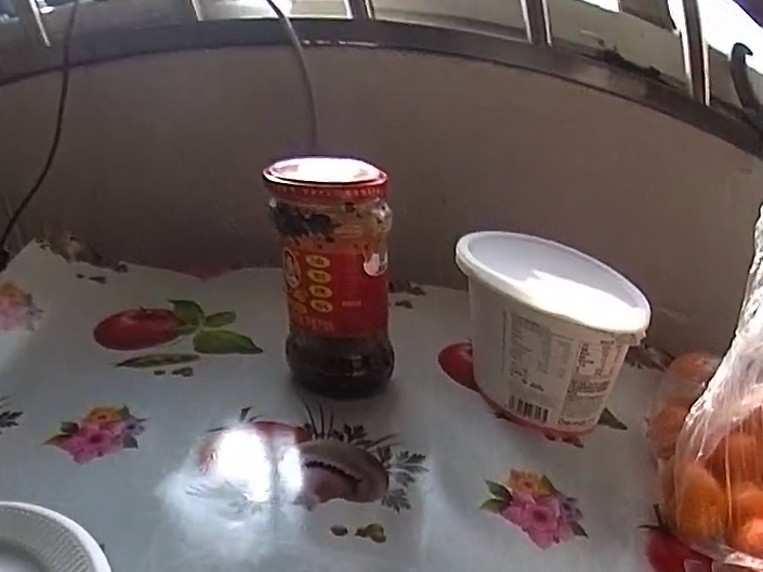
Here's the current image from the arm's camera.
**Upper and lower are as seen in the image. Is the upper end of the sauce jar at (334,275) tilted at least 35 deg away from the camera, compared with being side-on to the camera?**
no

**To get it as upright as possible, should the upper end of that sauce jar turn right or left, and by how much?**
turn it 1 deg right

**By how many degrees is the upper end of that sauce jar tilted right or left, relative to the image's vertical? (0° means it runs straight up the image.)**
6 deg left

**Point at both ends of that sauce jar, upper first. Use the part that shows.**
(316,154) and (344,398)

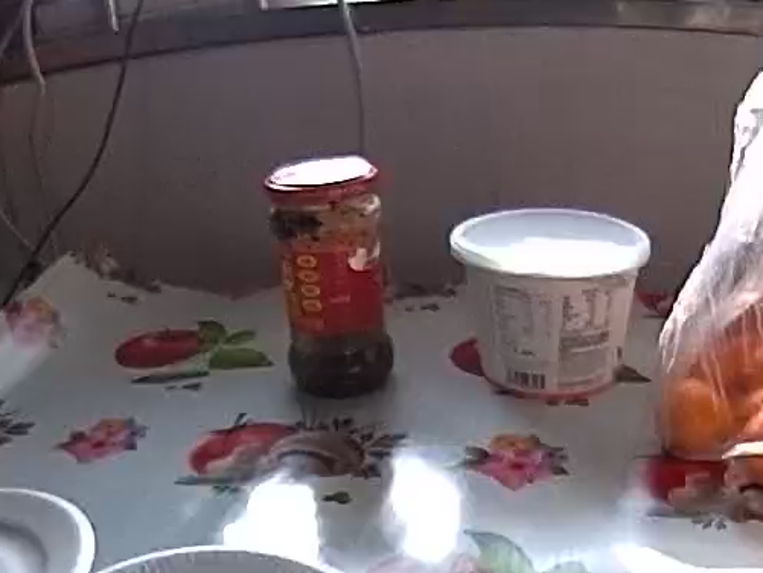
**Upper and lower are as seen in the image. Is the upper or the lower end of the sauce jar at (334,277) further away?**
lower

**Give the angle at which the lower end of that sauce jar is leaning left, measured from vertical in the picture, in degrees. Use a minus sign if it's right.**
-6

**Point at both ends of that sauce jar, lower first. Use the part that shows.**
(347,399) and (321,157)

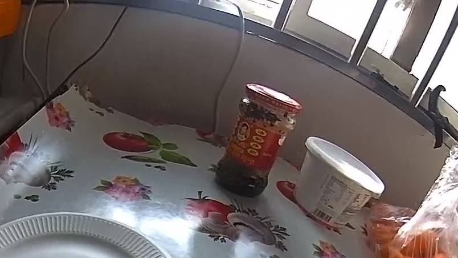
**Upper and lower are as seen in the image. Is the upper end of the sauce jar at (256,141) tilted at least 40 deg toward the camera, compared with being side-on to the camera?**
no

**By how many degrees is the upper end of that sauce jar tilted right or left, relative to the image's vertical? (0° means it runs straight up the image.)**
22 deg right

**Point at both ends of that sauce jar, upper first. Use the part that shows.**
(276,91) and (234,193)

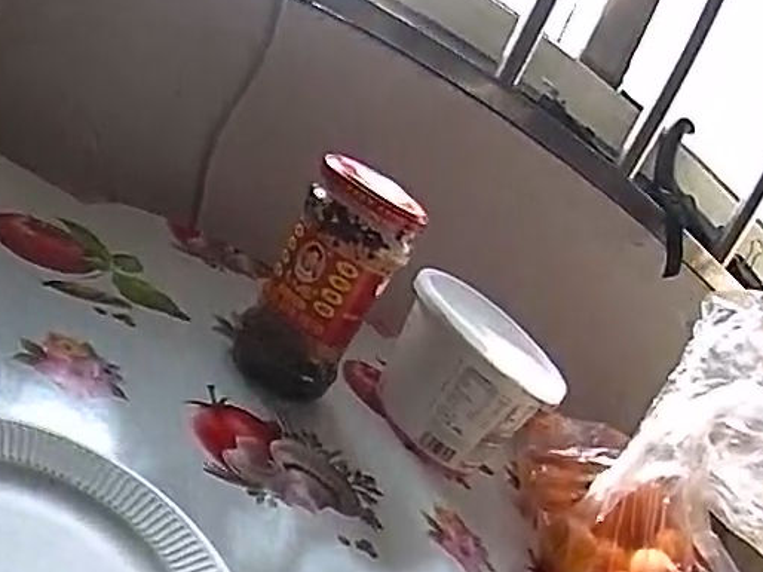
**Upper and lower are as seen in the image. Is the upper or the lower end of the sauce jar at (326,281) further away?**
lower

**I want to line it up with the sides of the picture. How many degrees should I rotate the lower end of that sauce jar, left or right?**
turn it 28 deg right

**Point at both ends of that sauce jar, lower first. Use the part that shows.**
(267,389) and (381,173)

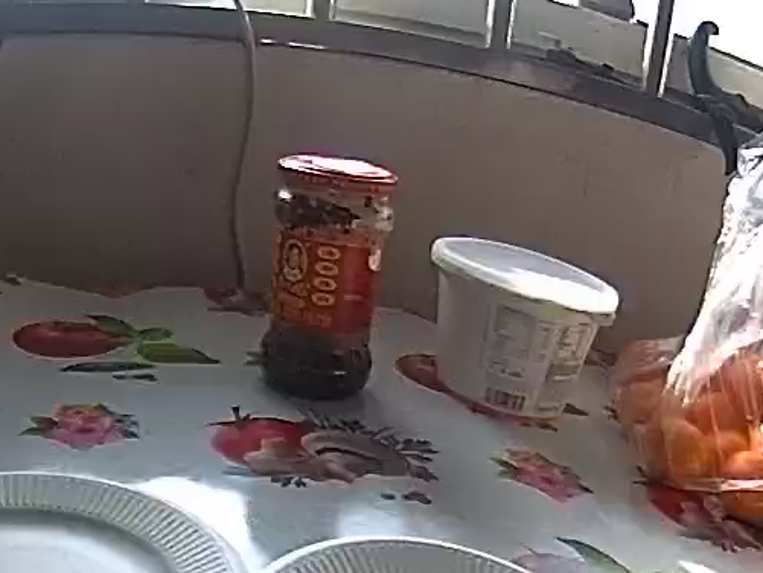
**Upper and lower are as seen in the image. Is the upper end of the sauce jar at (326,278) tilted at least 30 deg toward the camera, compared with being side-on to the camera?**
no

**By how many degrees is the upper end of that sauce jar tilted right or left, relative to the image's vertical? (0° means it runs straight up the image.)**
6 deg right

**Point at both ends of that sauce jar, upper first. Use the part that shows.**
(337,157) and (312,401)

